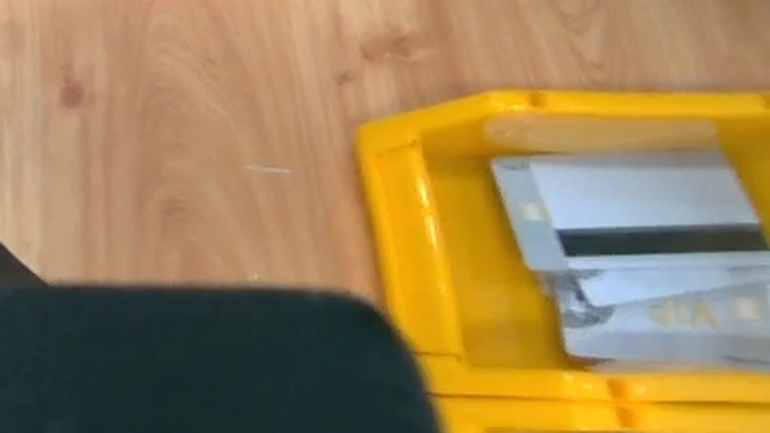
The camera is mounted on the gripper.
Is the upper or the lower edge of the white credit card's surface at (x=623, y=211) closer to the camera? The lower edge.
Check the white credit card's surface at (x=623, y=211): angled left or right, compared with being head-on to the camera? Right.
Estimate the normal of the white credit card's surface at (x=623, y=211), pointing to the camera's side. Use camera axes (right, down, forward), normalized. [0.34, -0.30, -0.89]
